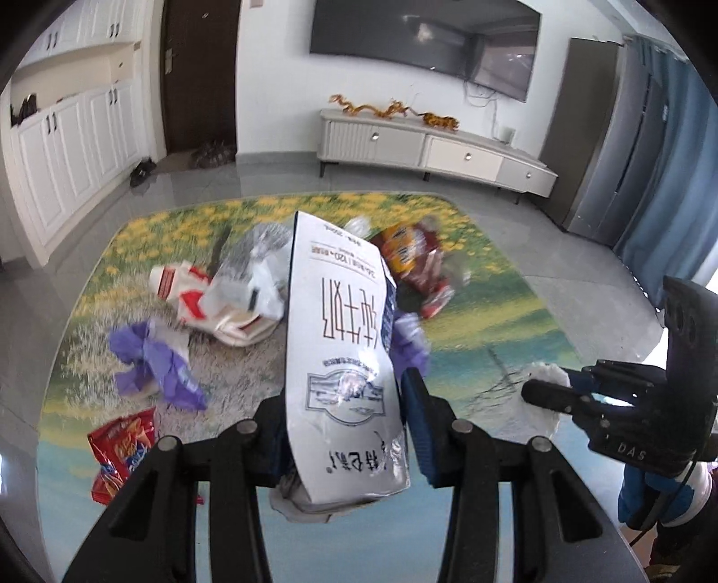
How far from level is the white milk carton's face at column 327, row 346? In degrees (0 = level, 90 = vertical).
14 degrees
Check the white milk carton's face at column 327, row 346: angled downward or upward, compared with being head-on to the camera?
up
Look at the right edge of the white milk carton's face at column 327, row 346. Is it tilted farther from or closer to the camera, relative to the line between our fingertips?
farther
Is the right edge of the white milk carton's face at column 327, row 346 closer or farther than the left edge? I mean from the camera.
farther
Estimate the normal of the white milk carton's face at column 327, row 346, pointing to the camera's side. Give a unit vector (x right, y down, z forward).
x=0.33, y=-0.58, z=-0.75
